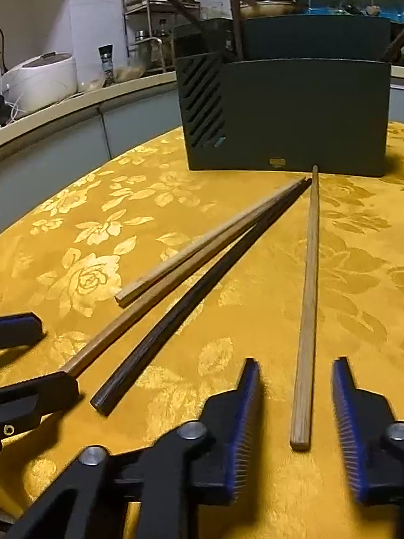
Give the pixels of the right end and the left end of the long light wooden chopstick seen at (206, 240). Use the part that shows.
(300, 183) and (117, 302)

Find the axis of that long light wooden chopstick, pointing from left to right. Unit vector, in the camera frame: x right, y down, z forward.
(0.71, -0.51, 0.49)

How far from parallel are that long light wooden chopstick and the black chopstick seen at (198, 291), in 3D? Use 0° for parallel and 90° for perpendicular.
12 degrees

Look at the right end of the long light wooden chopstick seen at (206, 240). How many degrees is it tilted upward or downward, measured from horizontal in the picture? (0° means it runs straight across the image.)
33 degrees up

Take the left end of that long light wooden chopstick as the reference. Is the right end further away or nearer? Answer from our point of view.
Further away

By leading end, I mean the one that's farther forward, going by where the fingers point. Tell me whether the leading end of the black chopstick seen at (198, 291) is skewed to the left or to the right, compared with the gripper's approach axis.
Right

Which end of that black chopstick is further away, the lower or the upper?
Upper

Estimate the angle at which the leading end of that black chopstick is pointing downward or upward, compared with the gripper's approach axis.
24 degrees up

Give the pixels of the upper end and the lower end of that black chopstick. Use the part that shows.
(309, 179) and (97, 410)

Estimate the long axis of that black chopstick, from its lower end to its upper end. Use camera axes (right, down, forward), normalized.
(0.56, -0.55, 0.63)

